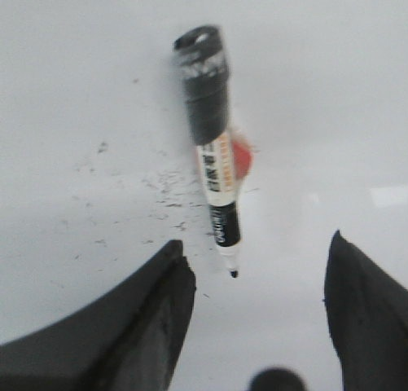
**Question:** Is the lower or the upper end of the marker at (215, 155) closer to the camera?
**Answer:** upper

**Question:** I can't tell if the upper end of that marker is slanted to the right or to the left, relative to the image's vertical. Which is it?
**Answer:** left

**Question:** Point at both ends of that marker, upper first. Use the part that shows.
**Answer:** (196, 26) and (233, 277)

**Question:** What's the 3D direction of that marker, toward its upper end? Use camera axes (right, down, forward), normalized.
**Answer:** (-0.14, -0.79, -0.60)

